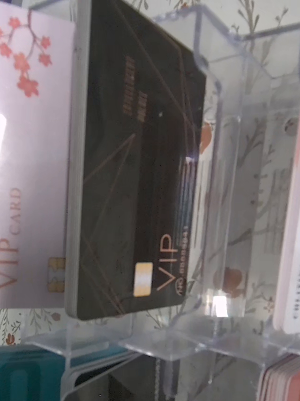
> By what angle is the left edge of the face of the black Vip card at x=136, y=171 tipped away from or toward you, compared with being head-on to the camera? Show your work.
Normal (right, down, forward): x=0.68, y=0.00, z=-0.74
Result: 40 deg toward me
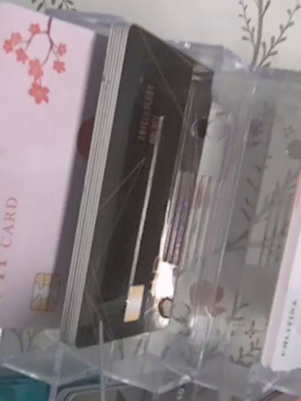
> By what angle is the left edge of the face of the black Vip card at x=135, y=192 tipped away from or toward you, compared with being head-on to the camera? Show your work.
Normal (right, down, forward): x=0.81, y=0.18, z=-0.56
Result: 54 deg toward me
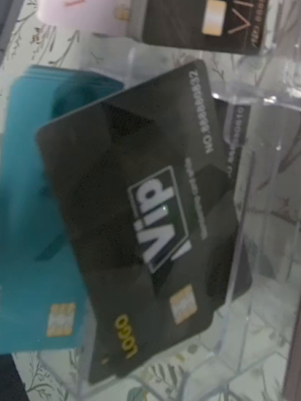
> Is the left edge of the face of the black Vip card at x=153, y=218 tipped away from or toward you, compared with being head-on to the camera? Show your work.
Normal (right, down, forward): x=0.37, y=0.43, z=-0.82
Result: toward me
